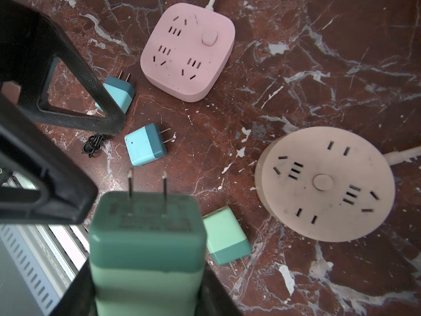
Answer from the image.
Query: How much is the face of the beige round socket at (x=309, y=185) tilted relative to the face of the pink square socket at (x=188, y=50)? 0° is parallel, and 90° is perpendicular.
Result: 0°
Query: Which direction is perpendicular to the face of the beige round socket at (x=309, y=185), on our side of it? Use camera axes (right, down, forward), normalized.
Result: [0.02, -0.05, -1.00]
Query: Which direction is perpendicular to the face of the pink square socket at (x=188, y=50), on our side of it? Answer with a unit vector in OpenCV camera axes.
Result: [0.02, -0.05, -1.00]
